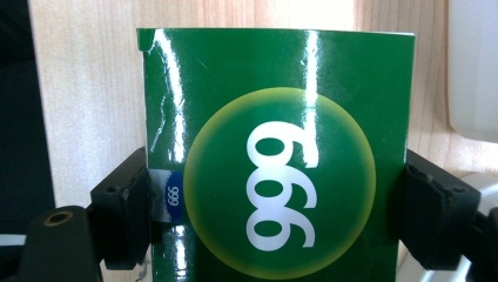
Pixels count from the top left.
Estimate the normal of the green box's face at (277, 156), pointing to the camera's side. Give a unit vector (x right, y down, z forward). (0.04, 0.13, -0.99)
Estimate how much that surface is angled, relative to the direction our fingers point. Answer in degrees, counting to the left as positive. -2
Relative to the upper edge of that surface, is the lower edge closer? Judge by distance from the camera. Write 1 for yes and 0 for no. 0
